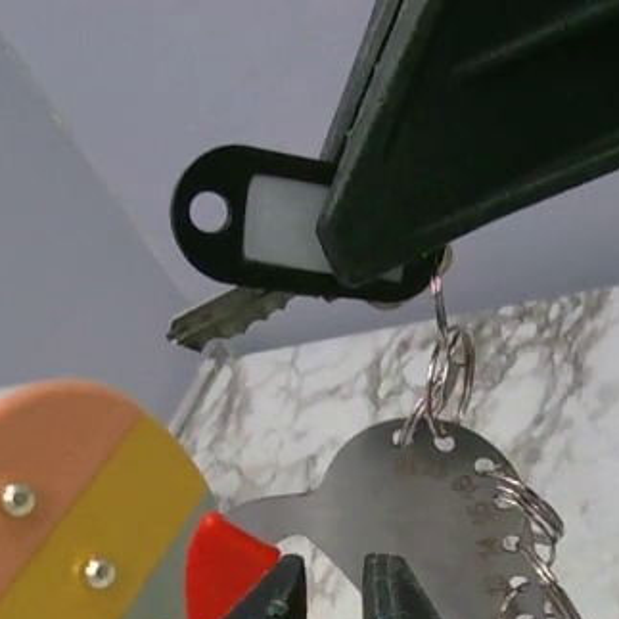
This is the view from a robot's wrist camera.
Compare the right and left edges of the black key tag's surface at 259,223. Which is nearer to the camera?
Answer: The left edge
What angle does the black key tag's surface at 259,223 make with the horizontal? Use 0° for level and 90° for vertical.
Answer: 75°
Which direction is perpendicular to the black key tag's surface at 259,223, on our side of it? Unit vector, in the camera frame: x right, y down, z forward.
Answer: [0.36, 0.00, -0.93]
